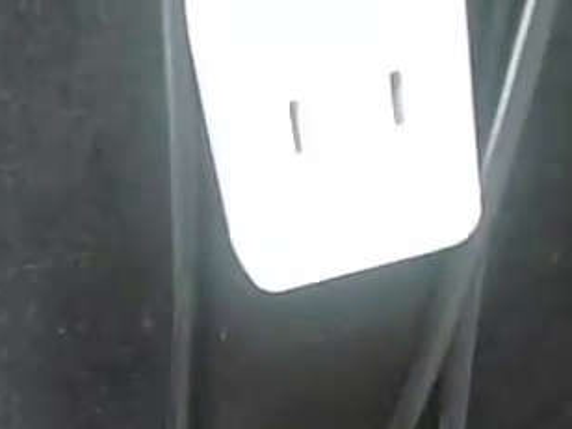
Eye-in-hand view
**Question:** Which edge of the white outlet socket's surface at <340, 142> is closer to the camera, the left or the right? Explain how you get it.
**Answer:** Normal (right, down, forward): (0.18, 0.17, -0.97)
Result: the left edge

